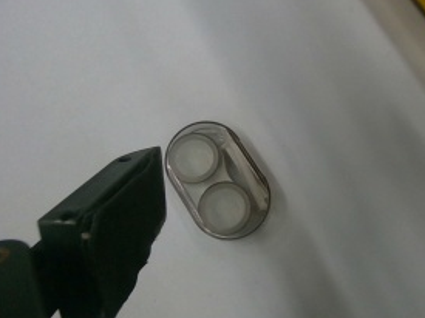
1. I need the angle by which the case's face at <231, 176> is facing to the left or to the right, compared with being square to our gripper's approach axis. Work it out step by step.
Normal (right, down, forward): (-0.17, -0.20, -0.97)
Fingers: (0.16, -0.34, 0.93)
Result: 0°
